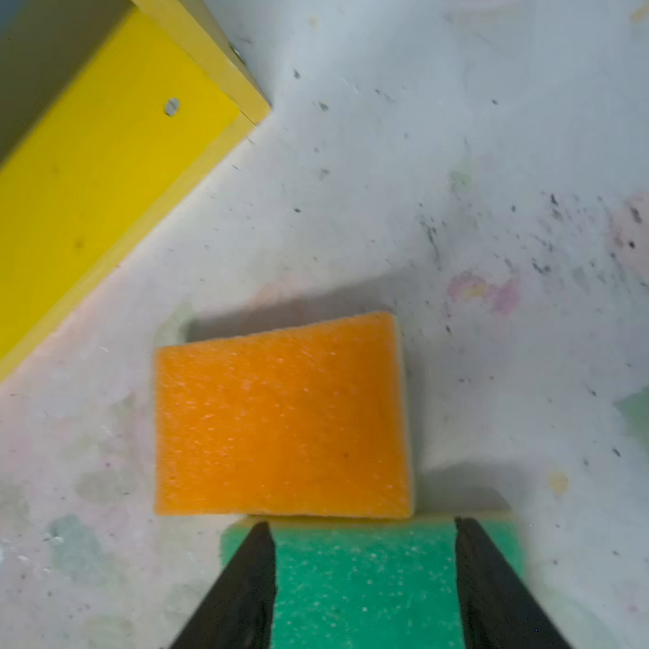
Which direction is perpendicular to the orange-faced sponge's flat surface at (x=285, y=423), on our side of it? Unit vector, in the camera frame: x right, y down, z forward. (-0.45, -0.10, -0.89)
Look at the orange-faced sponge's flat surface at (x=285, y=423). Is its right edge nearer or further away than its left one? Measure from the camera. Nearer.
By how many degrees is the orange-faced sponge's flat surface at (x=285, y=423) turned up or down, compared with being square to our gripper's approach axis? Up by 34 deg.
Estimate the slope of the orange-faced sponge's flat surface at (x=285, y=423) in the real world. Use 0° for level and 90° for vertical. 2 deg.
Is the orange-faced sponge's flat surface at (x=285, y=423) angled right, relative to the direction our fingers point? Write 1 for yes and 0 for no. 0
